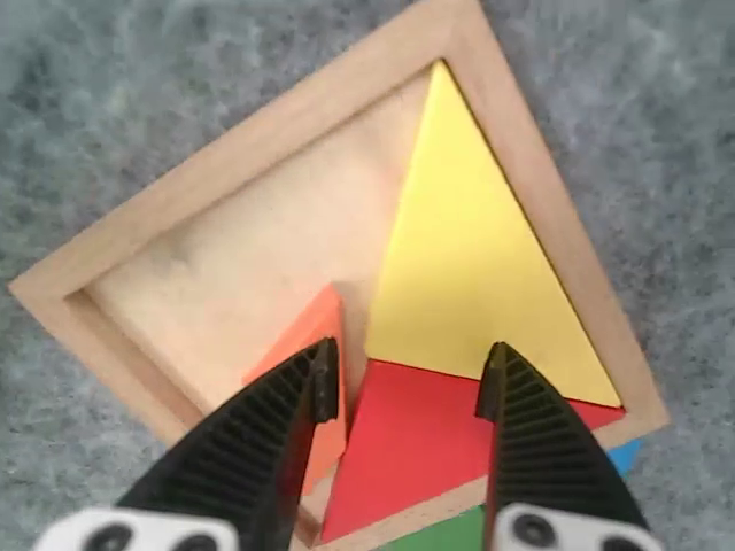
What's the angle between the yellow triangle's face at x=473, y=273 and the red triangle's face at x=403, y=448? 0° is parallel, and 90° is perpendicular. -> 2°
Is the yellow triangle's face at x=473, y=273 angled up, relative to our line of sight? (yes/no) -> no
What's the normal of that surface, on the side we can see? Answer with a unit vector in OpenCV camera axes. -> x=-0.01, y=0.42, z=-0.91
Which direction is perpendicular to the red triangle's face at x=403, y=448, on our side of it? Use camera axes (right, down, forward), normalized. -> x=-0.04, y=0.40, z=-0.92
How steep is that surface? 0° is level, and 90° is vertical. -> 3°
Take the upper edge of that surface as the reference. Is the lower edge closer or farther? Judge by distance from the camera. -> farther
